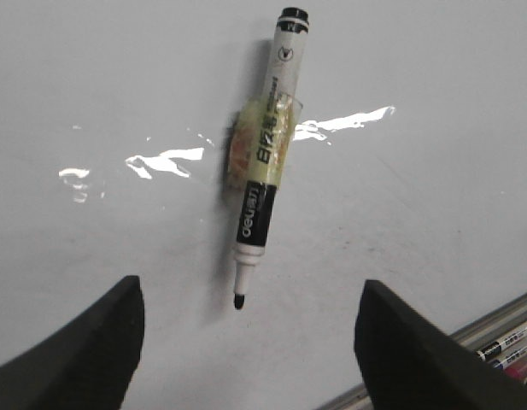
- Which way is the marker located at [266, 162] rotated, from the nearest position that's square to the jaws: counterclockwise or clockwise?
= clockwise
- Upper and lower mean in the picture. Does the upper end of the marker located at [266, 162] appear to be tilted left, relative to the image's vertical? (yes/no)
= no
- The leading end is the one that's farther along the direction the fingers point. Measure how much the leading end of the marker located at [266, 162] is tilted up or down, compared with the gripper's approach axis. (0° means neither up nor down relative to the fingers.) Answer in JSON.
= {"direction": "up", "degrees": 68}
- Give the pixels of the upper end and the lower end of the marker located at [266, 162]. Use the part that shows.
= [297, 8] and [238, 309]
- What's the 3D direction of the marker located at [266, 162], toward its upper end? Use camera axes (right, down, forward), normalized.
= x=0.19, y=-0.98, z=0.00
